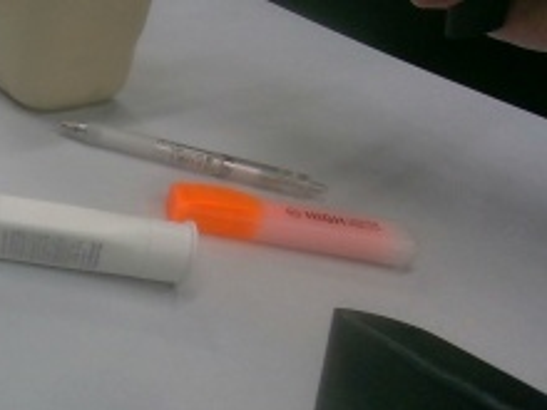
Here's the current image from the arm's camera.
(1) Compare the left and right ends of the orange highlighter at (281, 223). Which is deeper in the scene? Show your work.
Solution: Ends: right (415, 250); left (167, 200)
Axis, left to right (right, down, forward): [0.89, 0.22, 0.40]
Result: Right.
